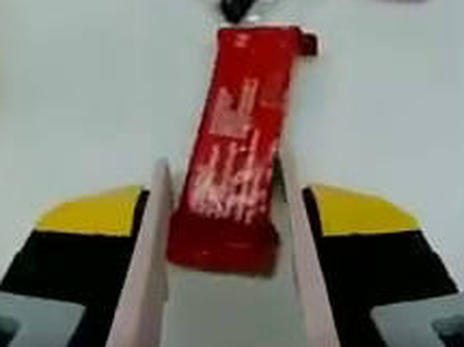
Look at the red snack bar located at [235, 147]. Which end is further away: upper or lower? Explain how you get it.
Ends: upper [256, 22]; lower [212, 271]
Axis, lower to upper (right, down, forward): x=0.17, y=-0.96, z=0.21
Result: The upper end.
